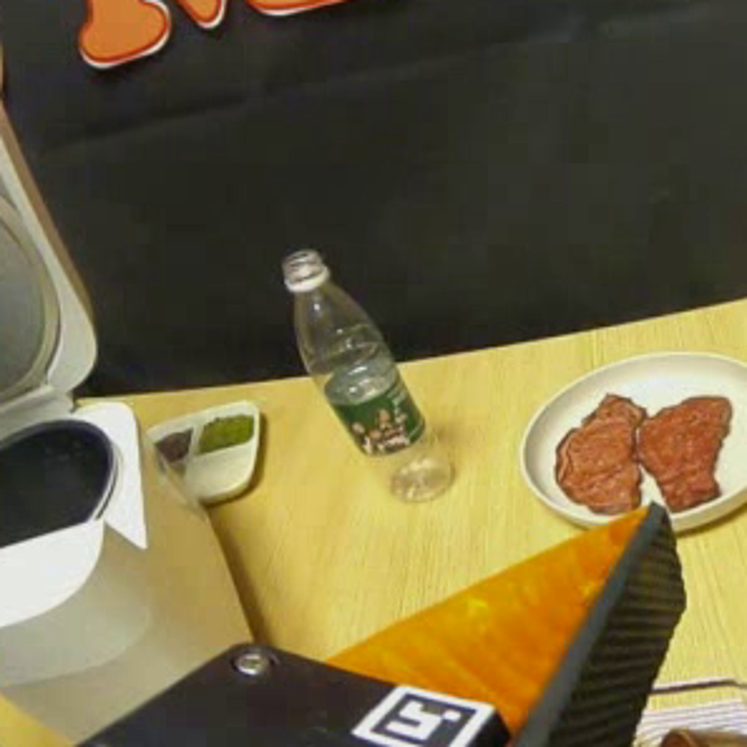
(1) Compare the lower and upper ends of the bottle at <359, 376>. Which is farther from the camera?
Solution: lower
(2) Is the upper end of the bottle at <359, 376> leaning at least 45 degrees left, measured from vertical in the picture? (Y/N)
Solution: N
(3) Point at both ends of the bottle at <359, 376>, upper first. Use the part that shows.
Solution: <296, 252> and <434, 495>
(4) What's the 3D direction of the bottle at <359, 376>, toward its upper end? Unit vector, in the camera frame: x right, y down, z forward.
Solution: [-0.41, -0.83, -0.37]
